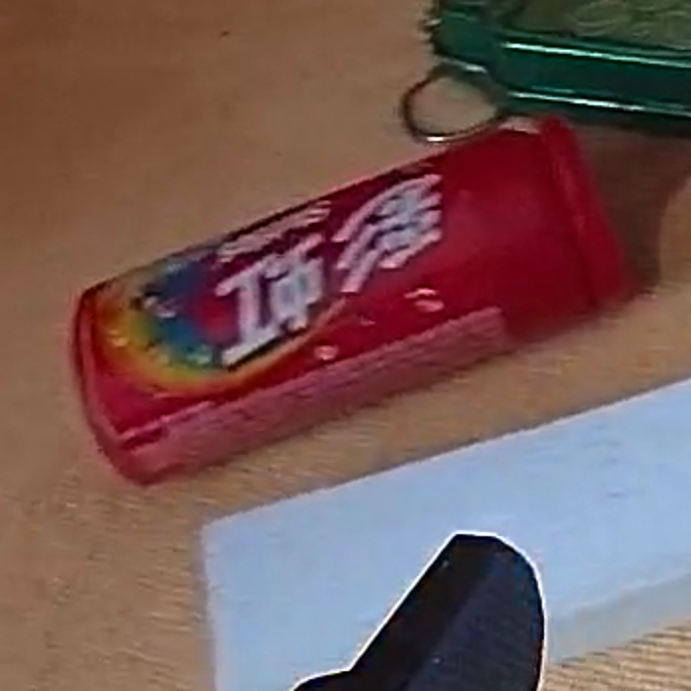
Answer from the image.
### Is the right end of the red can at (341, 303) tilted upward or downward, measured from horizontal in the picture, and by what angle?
Up by 22 degrees

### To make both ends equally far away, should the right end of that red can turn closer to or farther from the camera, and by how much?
Turn it farther from the camera by 7 degrees

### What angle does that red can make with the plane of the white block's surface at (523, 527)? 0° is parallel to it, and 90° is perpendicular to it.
1 degree

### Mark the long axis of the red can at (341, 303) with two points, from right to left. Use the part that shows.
(602, 198) and (85, 411)

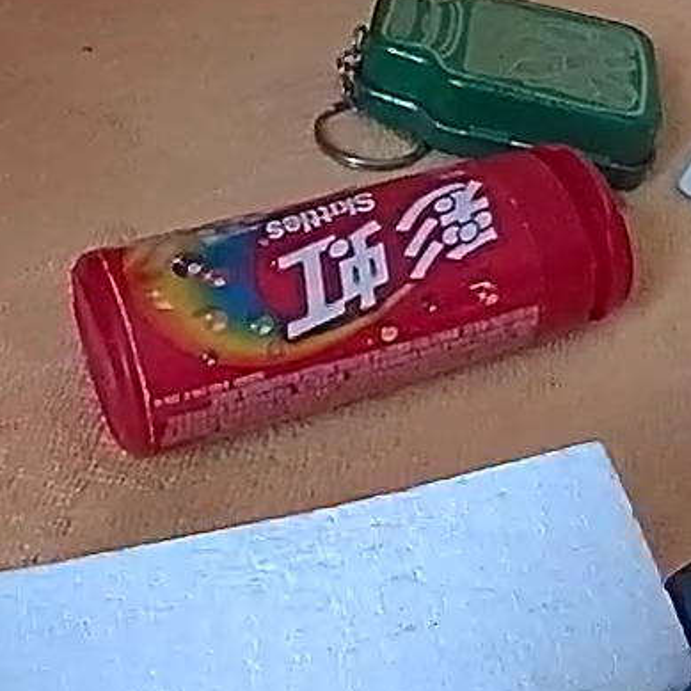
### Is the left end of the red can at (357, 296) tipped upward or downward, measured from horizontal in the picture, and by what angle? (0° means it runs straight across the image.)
Down by 17 degrees

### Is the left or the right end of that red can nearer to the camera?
Left

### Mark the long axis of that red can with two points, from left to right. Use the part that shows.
(89, 376) and (623, 212)

